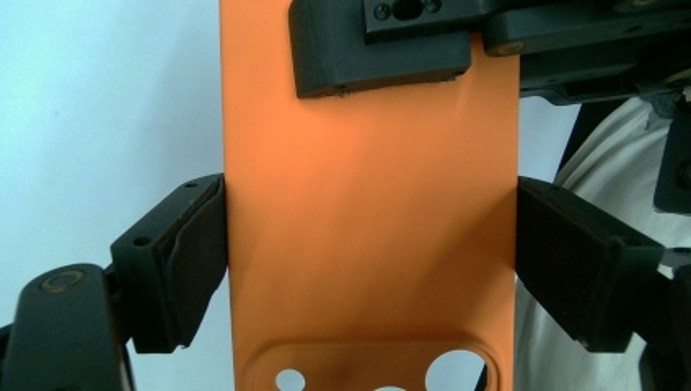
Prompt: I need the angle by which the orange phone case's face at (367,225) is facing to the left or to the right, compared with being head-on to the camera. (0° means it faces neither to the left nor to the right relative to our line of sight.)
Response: Right by 5°

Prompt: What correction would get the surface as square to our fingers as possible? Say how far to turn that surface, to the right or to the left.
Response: Turn it left by 1°

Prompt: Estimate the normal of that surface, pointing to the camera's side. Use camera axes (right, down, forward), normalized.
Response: [0.02, 0.06, -1.00]

